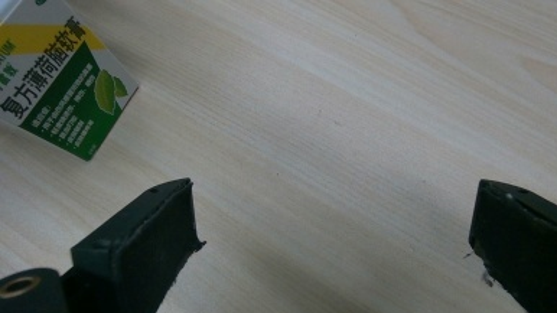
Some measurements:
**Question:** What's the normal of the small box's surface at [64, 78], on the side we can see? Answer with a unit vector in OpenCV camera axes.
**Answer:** x=0.90, y=0.37, z=-0.23

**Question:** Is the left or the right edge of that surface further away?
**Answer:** Right.

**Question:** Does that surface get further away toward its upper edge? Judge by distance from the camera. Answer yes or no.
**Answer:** No.

